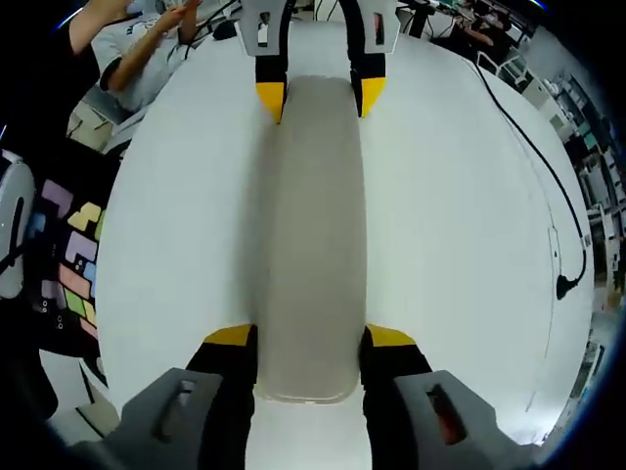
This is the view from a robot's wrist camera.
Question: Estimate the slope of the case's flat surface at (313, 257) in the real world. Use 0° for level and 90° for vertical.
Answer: 3°

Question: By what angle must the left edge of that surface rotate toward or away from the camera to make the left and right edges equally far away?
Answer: turn it away from the camera by 2°

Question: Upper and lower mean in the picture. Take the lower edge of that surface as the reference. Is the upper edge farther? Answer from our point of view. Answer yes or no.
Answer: yes

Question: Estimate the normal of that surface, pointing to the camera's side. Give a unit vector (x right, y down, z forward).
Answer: x=0.04, y=-0.30, z=-0.95

